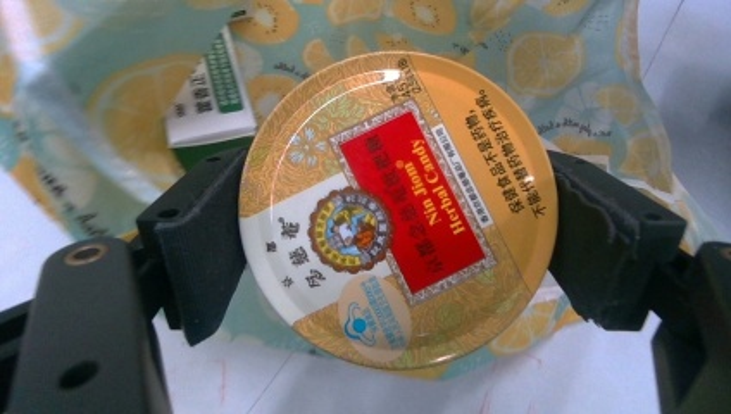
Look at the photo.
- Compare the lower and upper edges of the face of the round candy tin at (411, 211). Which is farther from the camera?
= upper
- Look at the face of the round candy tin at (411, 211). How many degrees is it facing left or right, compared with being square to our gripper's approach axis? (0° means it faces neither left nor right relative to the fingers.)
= right by 3 degrees
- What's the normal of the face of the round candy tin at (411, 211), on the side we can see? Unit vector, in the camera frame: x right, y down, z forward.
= x=0.05, y=-0.15, z=-0.99
